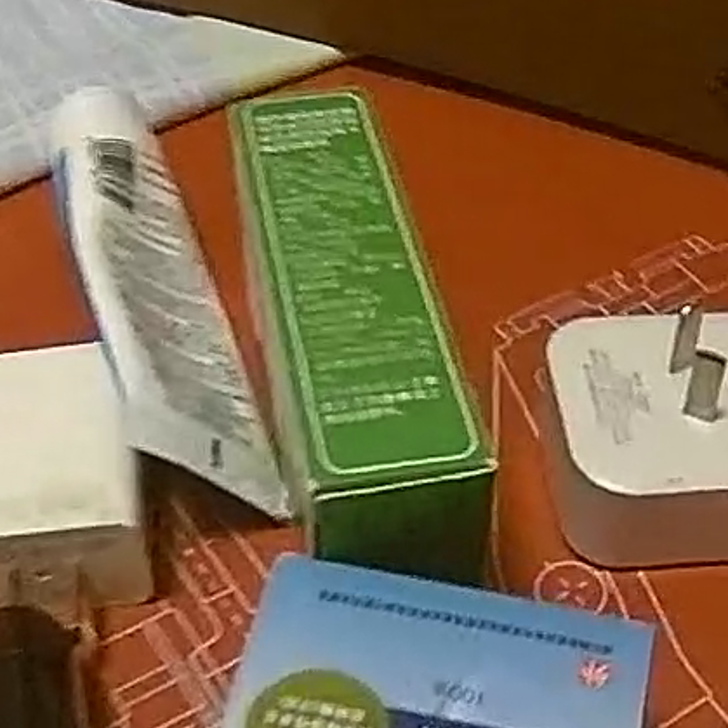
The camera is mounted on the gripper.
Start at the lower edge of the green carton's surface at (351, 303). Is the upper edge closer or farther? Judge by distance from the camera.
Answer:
farther
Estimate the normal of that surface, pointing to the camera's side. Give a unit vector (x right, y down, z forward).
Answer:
[0.01, -0.71, -0.70]
